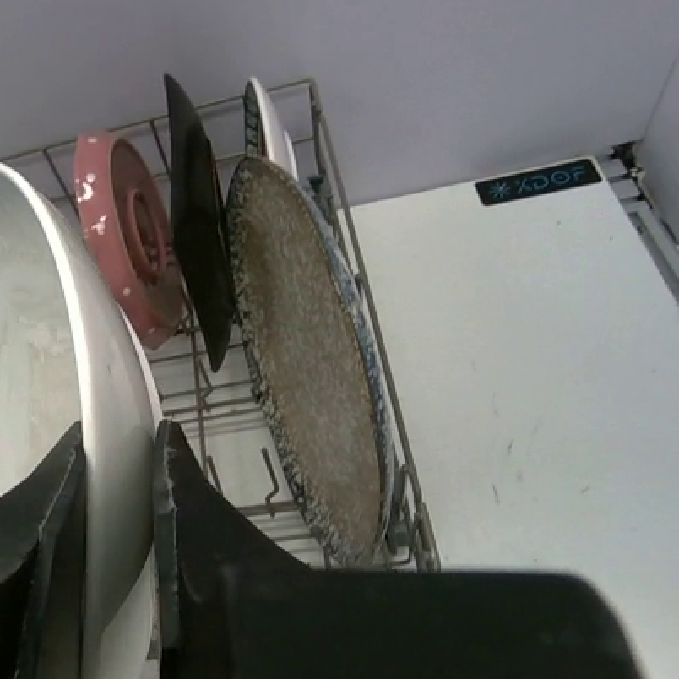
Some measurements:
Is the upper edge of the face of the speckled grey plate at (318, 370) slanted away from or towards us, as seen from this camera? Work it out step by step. Normal (right, down, forward): x=-0.92, y=0.24, z=-0.31
Result: towards
